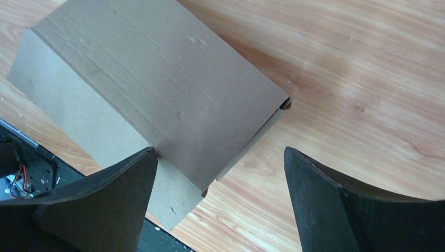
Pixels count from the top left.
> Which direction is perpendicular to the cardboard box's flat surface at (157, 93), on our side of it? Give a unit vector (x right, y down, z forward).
[0.12, -0.24, -0.96]
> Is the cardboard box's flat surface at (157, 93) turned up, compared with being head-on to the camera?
yes
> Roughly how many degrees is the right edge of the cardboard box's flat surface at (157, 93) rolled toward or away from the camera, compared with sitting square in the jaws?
7° away
